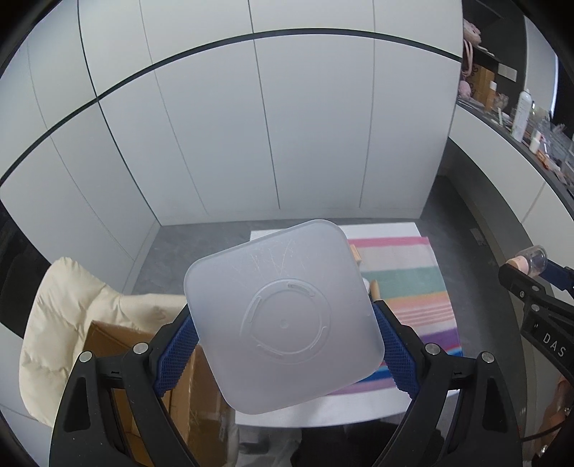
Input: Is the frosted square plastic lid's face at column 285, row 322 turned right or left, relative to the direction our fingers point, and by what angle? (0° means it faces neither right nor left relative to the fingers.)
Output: Left by 1°.
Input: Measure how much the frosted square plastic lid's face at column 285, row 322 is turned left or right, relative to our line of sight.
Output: 0°.
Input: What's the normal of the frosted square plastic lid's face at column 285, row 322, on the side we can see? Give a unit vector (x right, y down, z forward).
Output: x=0.00, y=-0.24, z=-0.97
